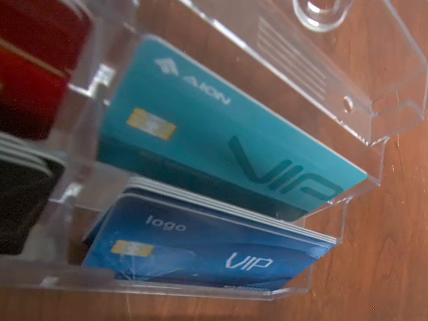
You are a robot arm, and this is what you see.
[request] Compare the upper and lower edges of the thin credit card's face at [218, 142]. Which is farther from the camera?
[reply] The lower edge
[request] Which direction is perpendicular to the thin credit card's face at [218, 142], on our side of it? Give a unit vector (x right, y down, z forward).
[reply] (-0.01, 0.81, -0.59)
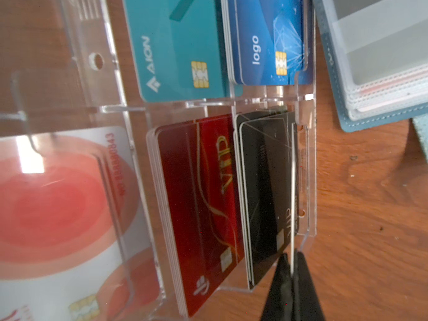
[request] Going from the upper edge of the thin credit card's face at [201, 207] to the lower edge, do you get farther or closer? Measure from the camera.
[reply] Farther
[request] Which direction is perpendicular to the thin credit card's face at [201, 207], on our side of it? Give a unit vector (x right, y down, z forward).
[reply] (0.65, 0.13, -0.75)
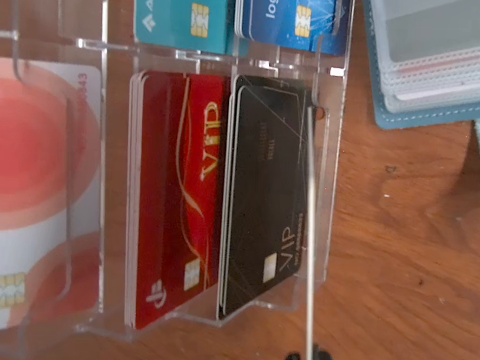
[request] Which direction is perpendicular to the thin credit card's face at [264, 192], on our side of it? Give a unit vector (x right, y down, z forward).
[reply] (0.71, 0.21, -0.67)
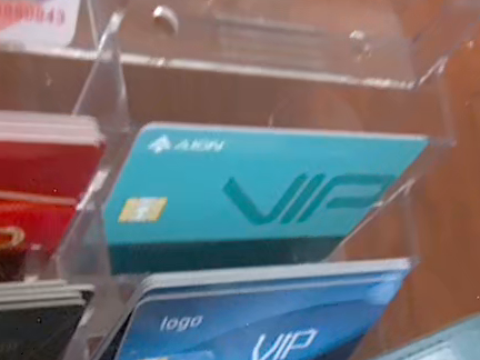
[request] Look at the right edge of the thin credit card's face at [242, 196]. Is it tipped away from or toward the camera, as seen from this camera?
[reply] Away
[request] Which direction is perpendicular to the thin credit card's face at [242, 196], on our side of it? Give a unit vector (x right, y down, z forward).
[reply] (0.39, 0.72, -0.57)
